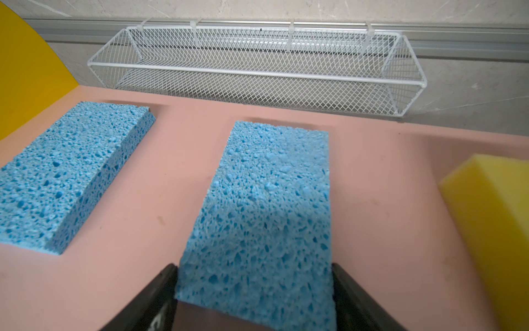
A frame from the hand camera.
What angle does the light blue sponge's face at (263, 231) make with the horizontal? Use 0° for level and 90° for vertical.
2 degrees
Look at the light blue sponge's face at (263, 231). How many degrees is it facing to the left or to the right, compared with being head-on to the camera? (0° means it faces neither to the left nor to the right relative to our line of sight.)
0 degrees
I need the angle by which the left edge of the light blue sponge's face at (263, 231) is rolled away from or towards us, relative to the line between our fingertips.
3 degrees away
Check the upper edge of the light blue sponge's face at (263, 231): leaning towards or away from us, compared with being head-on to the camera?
away
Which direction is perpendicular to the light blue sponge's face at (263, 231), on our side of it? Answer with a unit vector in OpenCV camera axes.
(-0.01, -0.64, -0.77)
